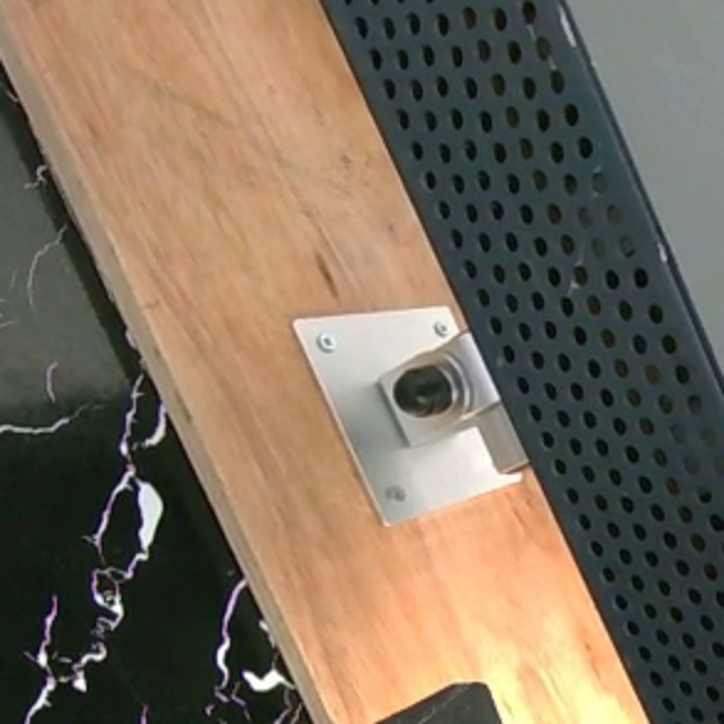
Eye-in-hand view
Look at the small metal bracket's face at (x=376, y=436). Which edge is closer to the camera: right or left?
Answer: Left
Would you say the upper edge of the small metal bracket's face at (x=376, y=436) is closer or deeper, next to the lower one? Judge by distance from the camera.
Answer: Deeper
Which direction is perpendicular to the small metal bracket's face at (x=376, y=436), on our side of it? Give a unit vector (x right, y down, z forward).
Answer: [0.58, -0.39, -0.71]
